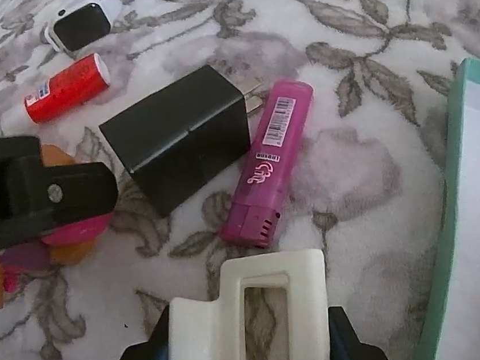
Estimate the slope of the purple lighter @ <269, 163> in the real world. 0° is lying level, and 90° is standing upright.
1°.

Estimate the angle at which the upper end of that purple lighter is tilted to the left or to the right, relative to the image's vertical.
To the right by 18°.

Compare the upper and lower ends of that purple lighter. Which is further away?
The upper end.

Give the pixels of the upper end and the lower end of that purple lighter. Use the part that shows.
<296, 80> and <243, 246>

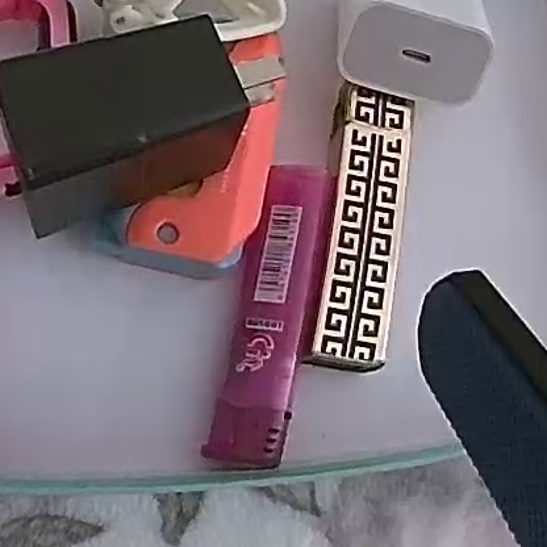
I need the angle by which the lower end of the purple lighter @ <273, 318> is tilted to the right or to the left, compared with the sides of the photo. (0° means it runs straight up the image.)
To the left by 12°.

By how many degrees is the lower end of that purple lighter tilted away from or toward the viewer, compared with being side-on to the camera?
Toward the viewer by 10°.

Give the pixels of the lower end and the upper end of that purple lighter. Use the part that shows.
<238, 470> and <301, 165>

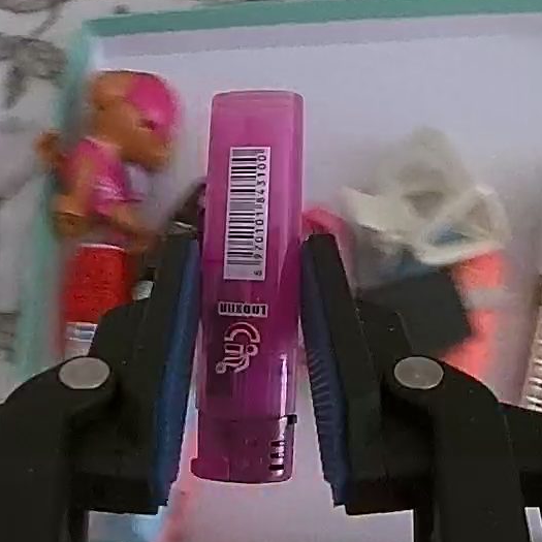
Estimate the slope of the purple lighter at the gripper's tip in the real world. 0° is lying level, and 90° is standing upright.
13°.

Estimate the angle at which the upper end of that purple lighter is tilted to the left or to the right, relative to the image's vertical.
To the right by 2°.

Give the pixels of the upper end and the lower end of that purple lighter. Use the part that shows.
<257, 90> and <242, 483>

